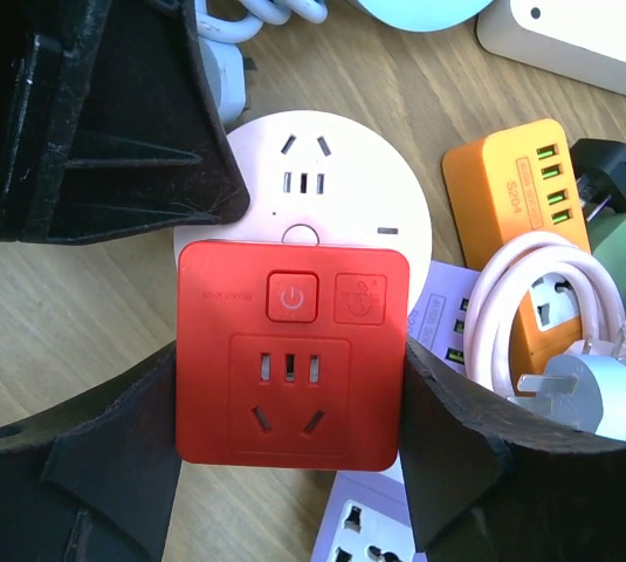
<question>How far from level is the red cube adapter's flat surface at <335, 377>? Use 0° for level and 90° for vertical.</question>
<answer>15°</answer>
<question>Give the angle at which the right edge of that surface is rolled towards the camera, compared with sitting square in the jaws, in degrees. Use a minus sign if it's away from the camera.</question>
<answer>0</answer>
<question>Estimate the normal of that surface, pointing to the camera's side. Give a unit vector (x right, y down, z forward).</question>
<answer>x=0.00, y=0.04, z=-1.00</answer>
